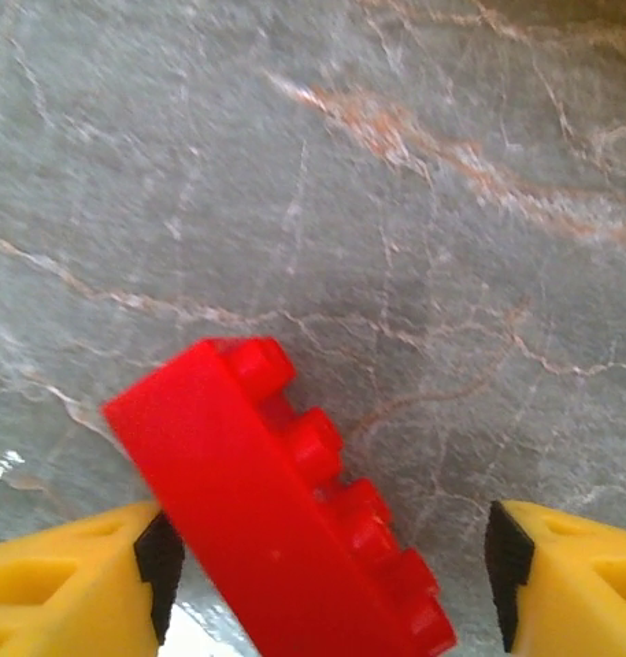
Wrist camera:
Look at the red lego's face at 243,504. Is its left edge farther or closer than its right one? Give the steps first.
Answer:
Normal (right, down, forward): [-0.09, 0.09, -0.99]
Result: Farther
